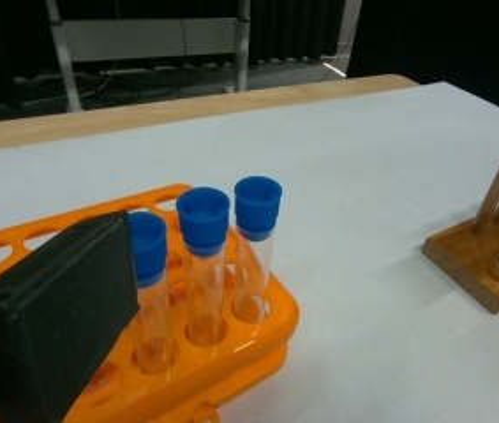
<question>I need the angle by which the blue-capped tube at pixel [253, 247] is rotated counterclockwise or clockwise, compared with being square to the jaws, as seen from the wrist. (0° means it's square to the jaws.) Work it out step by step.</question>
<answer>Ends: lower [248, 321]; upper [258, 176]
Axis, upper to lower (right, down, forward): [-0.04, 0.76, 0.65]
Fingers: [0.09, -0.30, 0.95]
Result: clockwise by 6 degrees</answer>
